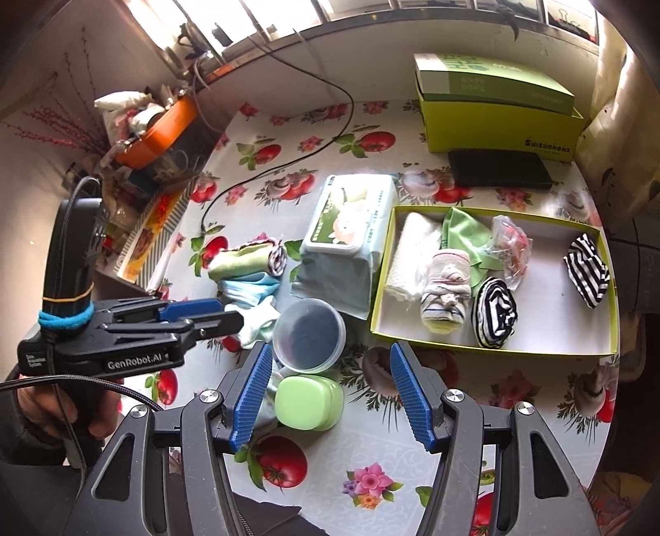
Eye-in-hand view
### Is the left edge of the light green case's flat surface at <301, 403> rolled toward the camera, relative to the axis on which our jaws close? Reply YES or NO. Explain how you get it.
Normal (right, down, forward): [-0.33, -0.46, -0.83]
Line between the fingertips: [1.00, 0.00, 0.01]
Result: NO

